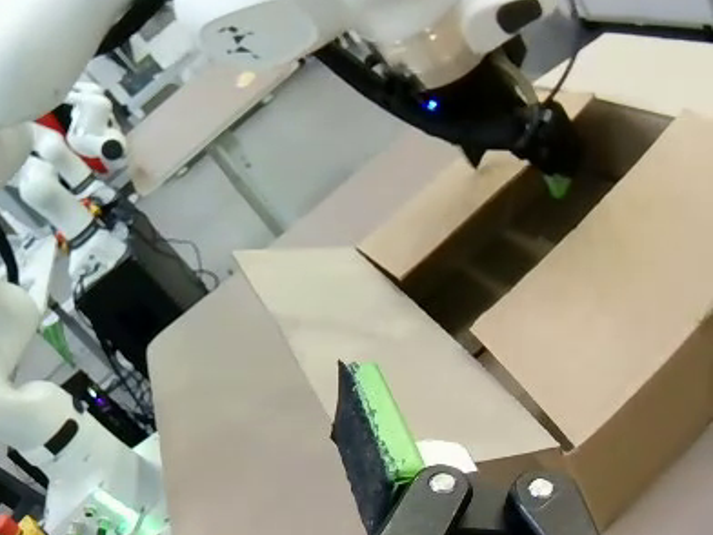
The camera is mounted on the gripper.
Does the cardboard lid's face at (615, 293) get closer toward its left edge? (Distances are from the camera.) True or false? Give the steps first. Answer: Normal (right, down, forward): x=-0.50, y=-0.64, z=-0.58
Result: false
